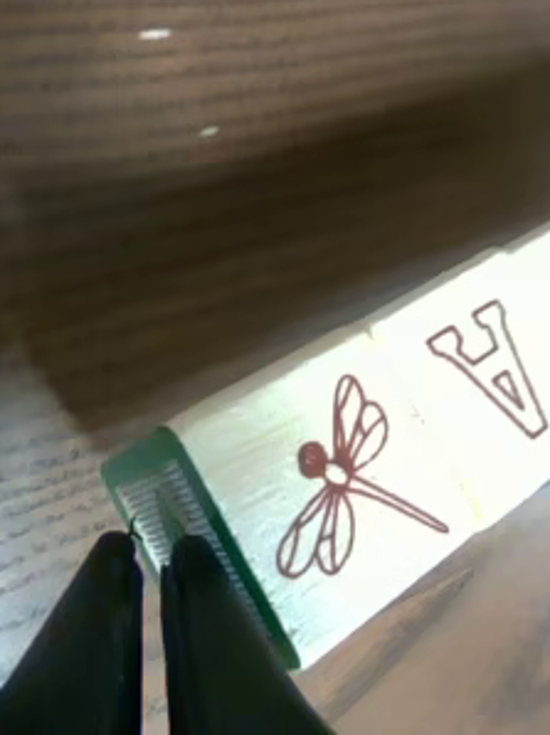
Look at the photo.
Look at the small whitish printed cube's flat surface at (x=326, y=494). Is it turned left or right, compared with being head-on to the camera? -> right
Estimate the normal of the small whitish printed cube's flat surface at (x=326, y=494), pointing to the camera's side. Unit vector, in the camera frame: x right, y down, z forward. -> [0.49, -0.17, -0.85]
